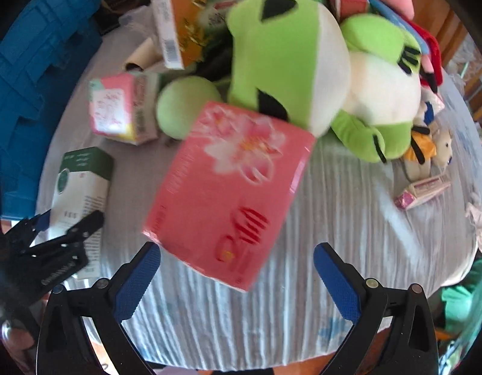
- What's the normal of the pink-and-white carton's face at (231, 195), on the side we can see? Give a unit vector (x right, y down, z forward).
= [-0.07, -0.18, -0.98]
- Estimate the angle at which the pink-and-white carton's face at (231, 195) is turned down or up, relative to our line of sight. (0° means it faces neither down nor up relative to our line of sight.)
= Up by 8°
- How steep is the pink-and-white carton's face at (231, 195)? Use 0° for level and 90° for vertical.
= 2°
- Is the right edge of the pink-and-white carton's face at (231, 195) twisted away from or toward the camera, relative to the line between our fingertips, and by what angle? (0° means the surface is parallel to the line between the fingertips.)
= Toward the camera by 5°
